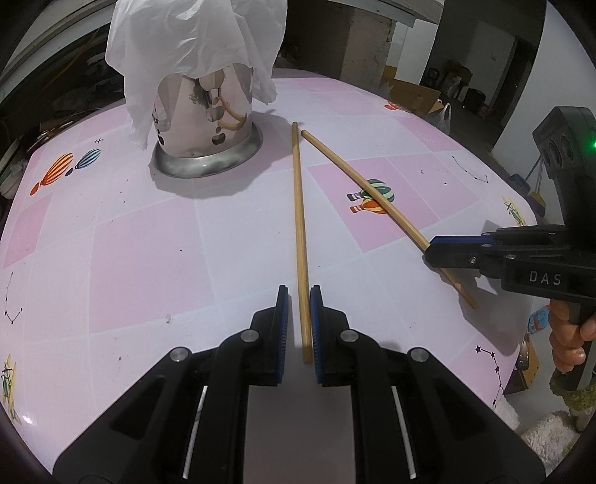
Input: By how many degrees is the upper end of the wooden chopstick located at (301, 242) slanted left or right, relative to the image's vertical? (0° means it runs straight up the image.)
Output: Left by 3 degrees.
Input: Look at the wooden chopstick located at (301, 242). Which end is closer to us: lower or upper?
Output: Lower.
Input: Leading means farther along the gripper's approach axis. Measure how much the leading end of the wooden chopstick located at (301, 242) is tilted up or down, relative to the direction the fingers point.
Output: Up by 40 degrees.
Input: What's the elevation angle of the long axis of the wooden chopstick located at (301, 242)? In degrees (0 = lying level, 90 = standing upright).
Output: 0 degrees.
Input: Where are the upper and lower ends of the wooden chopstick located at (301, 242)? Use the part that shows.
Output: (294, 121) and (307, 363)
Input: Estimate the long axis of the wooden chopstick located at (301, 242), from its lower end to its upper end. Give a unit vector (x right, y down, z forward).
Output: x=-0.04, y=-0.83, z=0.55
